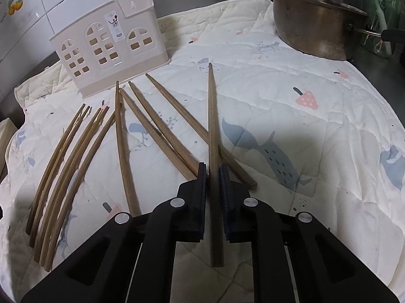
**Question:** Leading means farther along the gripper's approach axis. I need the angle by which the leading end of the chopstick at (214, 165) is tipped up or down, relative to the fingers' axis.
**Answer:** Up by 28 deg

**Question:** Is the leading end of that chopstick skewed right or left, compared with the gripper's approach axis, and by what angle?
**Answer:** Left by 1 deg

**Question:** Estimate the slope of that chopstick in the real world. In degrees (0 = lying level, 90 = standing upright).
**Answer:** 3 deg

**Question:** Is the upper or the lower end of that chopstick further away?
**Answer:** The upper end

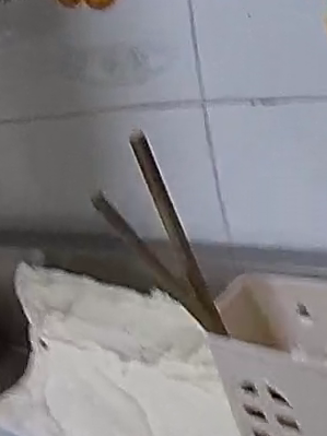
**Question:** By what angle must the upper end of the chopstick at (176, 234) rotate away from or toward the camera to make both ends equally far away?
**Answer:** Turn it away from the camera by 16 deg

